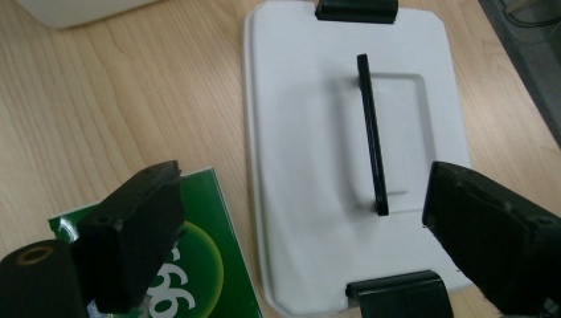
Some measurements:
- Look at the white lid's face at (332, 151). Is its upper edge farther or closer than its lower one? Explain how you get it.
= Normal (right, down, forward): [0.22, -0.16, -0.96]
Result: farther
